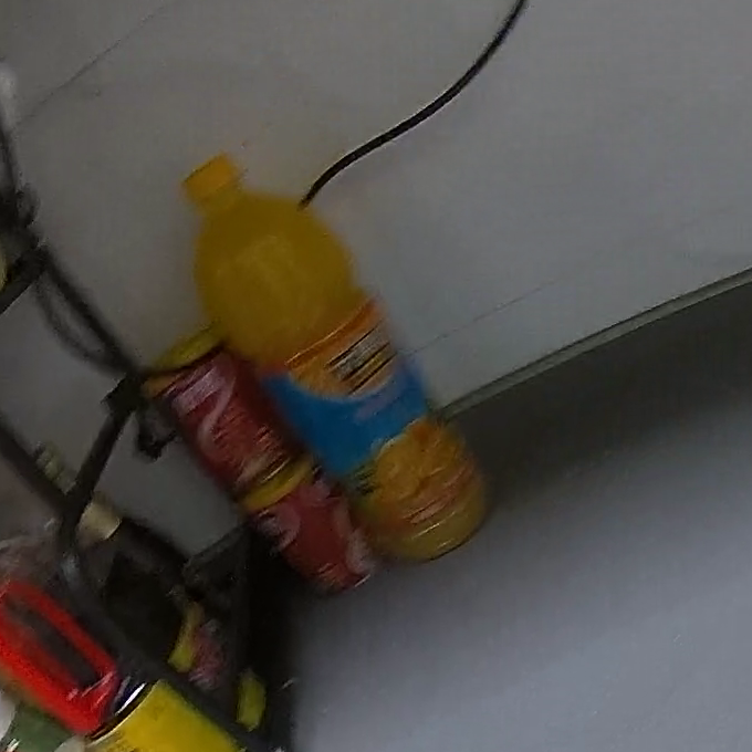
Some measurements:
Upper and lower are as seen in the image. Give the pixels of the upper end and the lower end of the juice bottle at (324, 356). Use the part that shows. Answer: (207, 161) and (447, 551)
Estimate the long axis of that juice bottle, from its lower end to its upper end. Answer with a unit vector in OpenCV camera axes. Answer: x=-0.50, y=-0.82, z=-0.28
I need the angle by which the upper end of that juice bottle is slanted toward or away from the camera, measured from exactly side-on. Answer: 14° toward
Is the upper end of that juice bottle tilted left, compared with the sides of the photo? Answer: yes
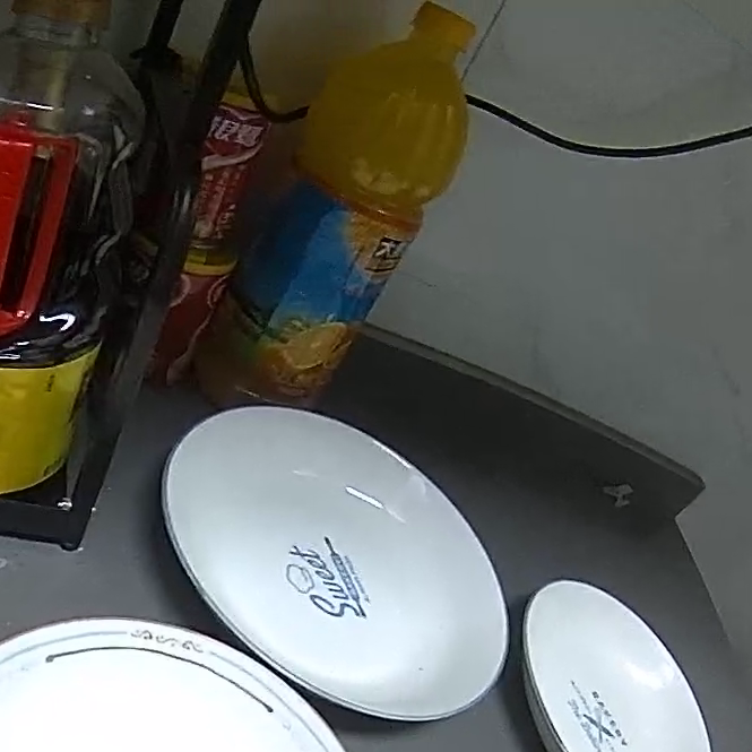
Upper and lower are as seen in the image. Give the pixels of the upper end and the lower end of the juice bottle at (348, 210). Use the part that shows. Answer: (456, 14) and (237, 413)
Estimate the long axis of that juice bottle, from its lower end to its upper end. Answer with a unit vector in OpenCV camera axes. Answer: x=0.51, y=-0.78, z=-0.37
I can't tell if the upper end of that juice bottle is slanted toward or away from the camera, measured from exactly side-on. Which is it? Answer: toward
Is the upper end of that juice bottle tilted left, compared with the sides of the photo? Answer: no
